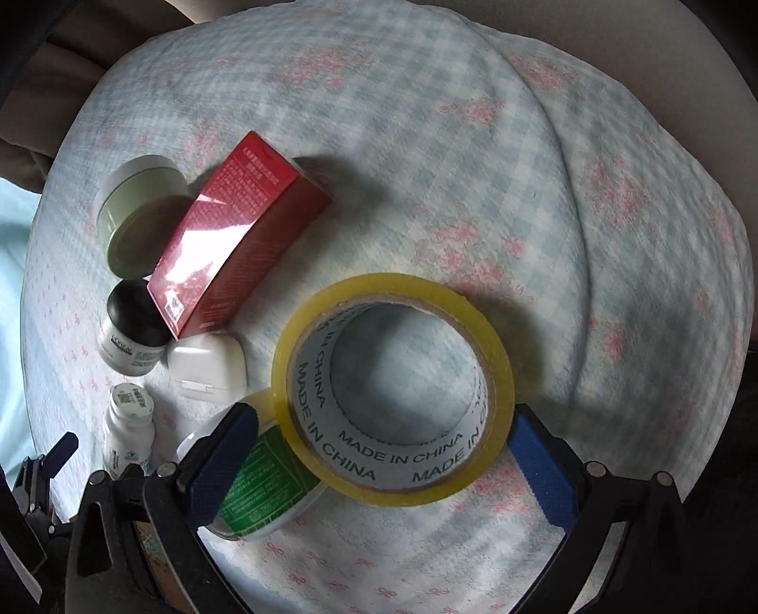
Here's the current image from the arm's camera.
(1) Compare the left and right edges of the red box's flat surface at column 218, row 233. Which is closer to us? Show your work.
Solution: Normal (right, down, forward): x=-0.13, y=0.07, z=-0.99
Result: right
